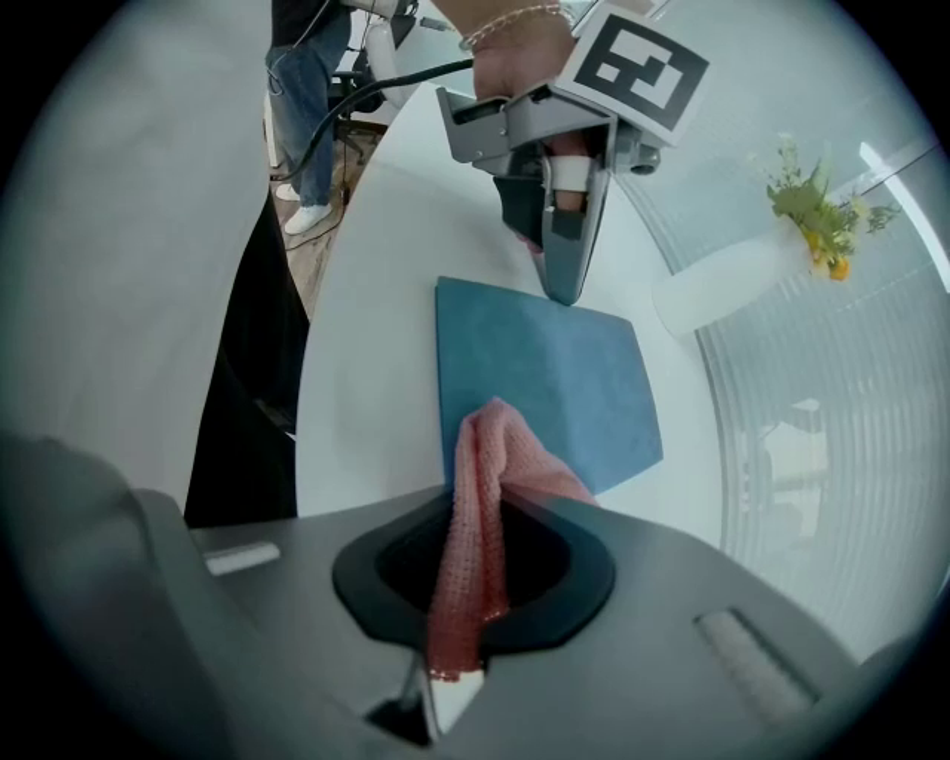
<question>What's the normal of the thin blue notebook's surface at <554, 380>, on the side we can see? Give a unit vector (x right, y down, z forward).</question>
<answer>(0.39, -0.24, -0.89)</answer>
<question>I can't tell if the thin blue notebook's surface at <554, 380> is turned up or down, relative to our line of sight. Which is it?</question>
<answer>Up.</answer>
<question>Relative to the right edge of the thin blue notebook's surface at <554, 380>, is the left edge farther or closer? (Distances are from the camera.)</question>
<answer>Closer.</answer>
